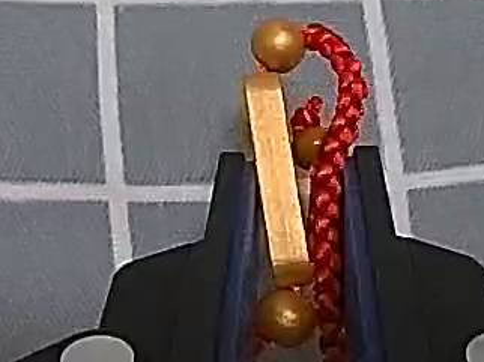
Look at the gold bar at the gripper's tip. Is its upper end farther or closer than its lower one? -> Farther
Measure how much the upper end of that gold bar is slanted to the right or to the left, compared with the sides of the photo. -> 9° left
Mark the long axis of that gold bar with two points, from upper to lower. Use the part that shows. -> (258, 71) and (295, 288)
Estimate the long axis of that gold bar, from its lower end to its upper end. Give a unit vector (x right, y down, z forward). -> (-0.12, -0.88, 0.45)
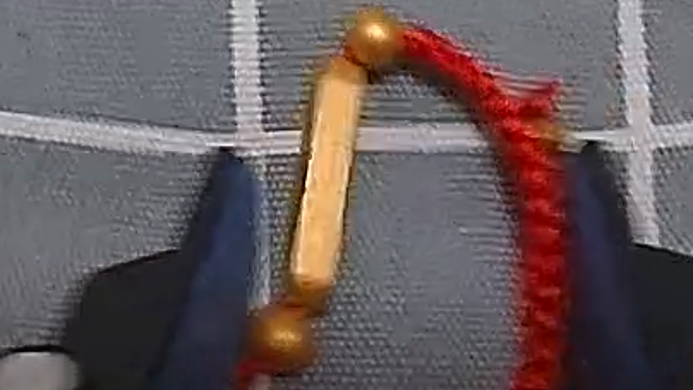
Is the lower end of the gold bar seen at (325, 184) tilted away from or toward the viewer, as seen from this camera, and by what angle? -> 17° toward
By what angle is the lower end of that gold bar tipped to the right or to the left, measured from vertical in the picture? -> 8° left
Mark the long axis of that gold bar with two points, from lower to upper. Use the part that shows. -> (307, 312) and (343, 56)
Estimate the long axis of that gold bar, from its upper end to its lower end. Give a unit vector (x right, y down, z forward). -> (-0.13, 0.95, -0.28)
